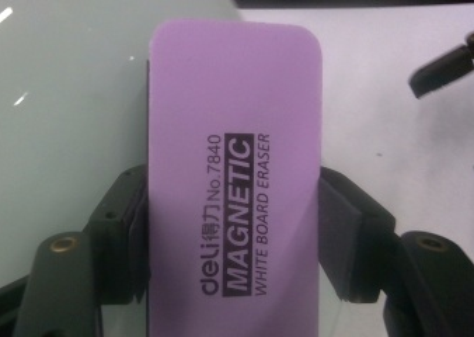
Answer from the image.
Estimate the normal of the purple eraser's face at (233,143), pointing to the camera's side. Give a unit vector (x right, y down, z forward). x=0.22, y=-0.01, z=-0.98
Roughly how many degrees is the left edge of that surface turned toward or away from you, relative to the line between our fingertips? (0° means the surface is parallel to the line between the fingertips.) 6° toward.
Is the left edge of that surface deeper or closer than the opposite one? Closer.
